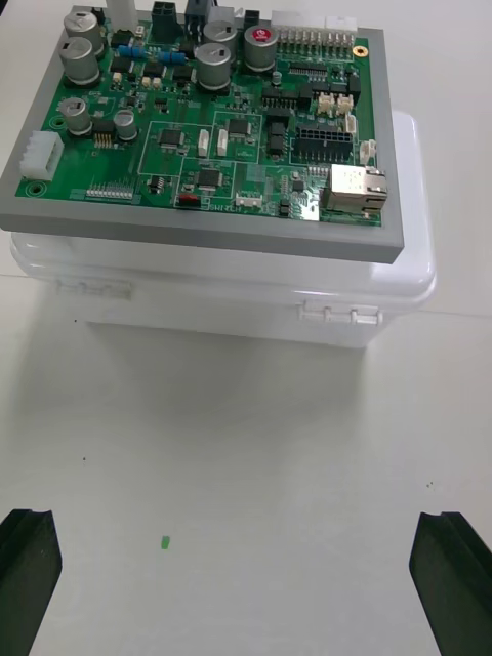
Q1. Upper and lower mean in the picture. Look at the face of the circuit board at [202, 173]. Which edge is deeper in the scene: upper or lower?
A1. Upper

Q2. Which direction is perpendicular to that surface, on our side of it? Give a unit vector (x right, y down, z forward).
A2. (0.04, -0.39, -0.92)

